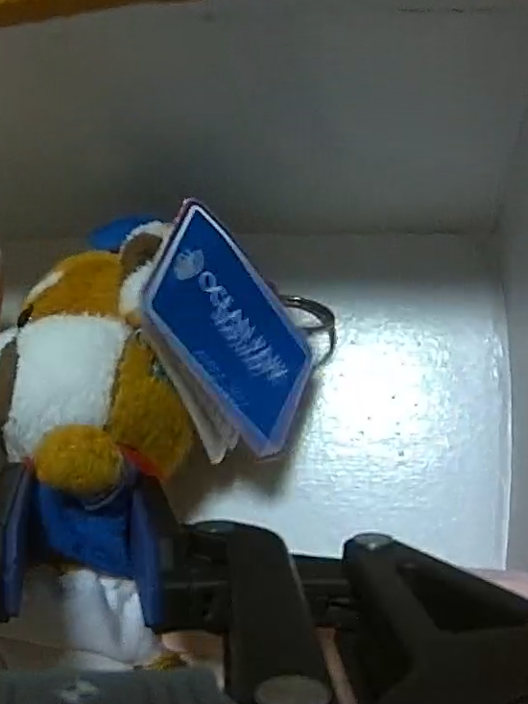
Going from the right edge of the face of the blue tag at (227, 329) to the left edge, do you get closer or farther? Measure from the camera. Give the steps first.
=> Normal (right, down, forward): (0.69, 0.00, -0.72)
Result: Closer
